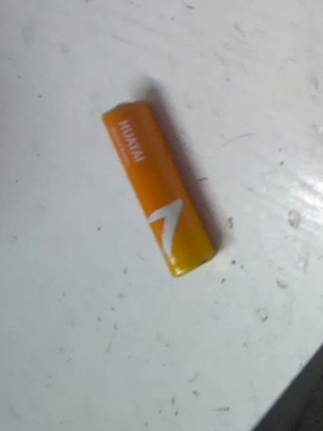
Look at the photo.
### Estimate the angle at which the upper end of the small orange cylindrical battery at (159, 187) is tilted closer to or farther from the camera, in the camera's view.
5° farther

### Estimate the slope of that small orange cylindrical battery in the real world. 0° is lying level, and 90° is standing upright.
0°

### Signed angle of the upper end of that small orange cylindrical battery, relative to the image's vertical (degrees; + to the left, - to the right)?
24

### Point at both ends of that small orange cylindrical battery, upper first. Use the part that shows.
(121, 104) and (195, 267)

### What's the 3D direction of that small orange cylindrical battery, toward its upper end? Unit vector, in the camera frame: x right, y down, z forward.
x=-0.42, y=-0.91, z=0.04

